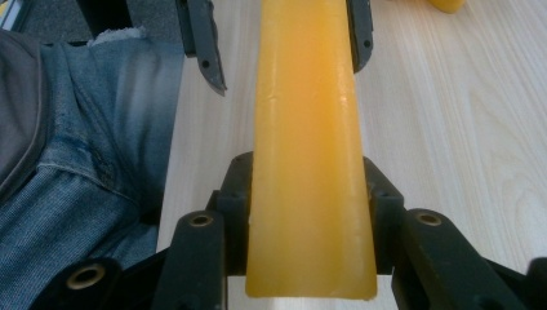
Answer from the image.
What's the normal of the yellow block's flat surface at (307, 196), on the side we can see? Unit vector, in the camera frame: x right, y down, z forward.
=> (-0.07, -0.37, -0.93)
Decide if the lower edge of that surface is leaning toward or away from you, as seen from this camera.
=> toward
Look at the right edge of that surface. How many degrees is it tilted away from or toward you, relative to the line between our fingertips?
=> toward by 5 degrees
